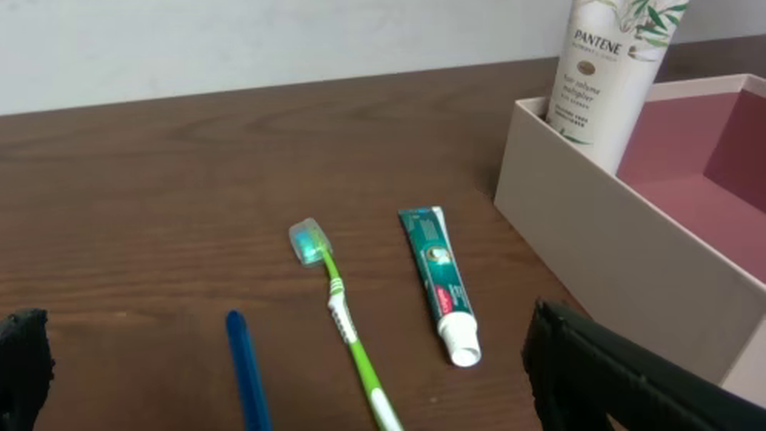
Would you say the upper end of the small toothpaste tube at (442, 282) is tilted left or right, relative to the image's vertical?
Left.
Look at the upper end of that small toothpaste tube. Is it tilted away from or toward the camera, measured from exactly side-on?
Away from the camera.
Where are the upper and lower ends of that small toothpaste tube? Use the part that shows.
(419, 205) and (468, 366)
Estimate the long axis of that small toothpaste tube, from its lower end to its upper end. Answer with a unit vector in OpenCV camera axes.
(-0.12, -0.62, 0.78)
